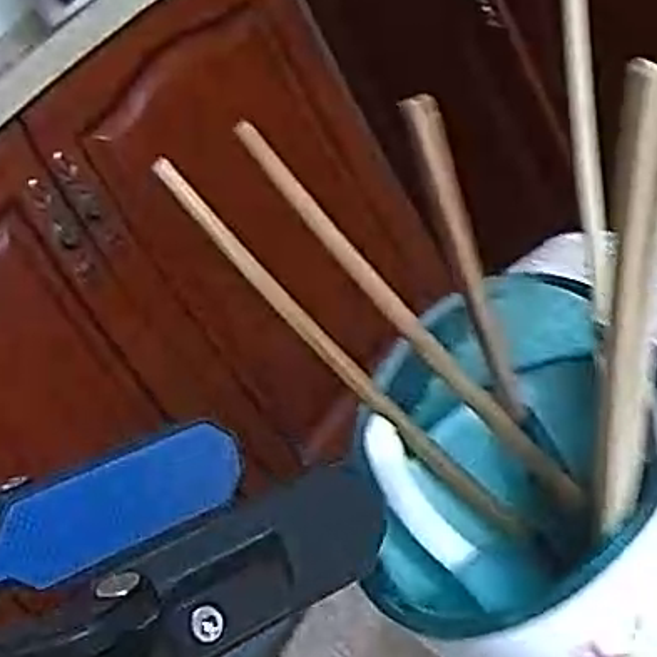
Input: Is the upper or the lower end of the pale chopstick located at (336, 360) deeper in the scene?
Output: the lower end
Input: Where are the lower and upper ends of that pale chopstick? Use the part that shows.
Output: (534, 548) and (156, 159)
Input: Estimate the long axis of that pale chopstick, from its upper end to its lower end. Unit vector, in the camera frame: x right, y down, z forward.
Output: x=0.68, y=0.67, z=0.29
